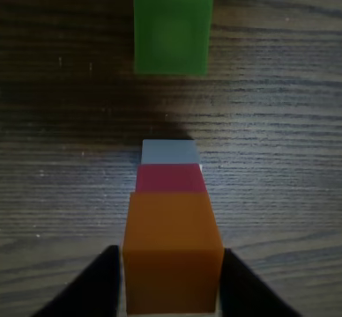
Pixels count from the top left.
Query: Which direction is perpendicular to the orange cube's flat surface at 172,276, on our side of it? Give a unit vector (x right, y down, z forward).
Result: [0.04, 0.31, -0.95]
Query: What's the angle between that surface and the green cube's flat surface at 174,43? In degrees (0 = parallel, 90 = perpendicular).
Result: 7°.
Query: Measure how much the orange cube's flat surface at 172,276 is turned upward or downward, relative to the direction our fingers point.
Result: 8° upward.
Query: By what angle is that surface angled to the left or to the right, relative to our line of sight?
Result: 3° to the right.
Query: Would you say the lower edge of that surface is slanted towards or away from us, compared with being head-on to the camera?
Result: Away from us.
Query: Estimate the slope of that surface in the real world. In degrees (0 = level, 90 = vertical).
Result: 8°.
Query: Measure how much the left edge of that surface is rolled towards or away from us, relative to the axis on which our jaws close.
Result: 5° towards us.
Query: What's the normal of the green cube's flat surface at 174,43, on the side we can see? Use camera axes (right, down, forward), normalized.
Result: [0.07, 0.43, -0.90]
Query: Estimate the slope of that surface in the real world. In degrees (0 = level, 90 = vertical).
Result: 1°.
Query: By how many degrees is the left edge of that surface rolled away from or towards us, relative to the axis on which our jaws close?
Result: 7° towards us.
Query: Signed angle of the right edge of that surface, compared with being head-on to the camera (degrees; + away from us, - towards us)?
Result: 5
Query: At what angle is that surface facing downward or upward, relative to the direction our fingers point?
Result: 1° upward.
